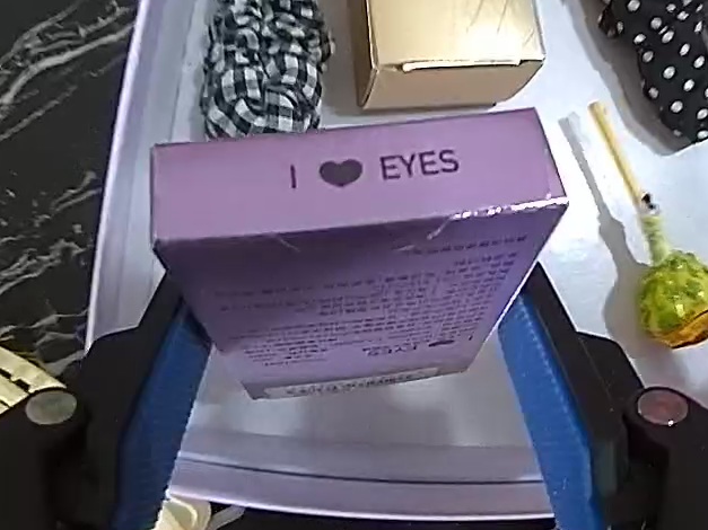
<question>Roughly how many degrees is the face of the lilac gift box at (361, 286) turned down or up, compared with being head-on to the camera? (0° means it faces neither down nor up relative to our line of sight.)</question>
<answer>66 degrees down</answer>
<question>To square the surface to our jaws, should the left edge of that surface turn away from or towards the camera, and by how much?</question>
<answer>turn it 5 degrees away from the camera</answer>
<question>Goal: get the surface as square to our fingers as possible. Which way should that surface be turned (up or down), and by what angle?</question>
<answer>turn it 35 degrees up</answer>
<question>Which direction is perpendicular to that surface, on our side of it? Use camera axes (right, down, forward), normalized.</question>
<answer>x=0.09, y=0.90, z=-0.43</answer>
